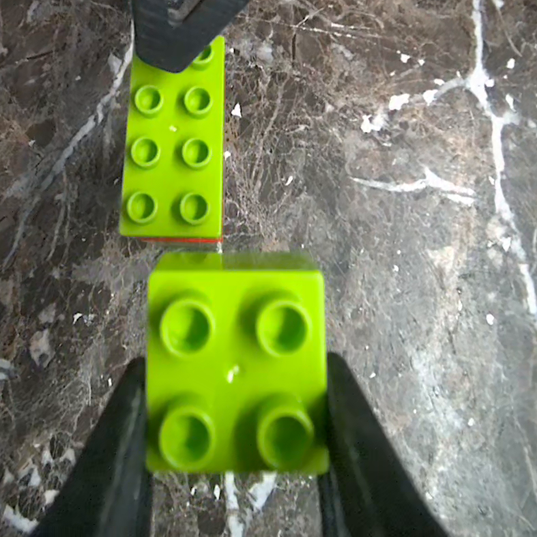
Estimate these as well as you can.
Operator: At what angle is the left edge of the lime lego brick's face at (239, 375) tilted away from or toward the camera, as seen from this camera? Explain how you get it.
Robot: Normal (right, down, forward): [0.09, 0.09, -0.99]
Result: toward the camera by 2 deg
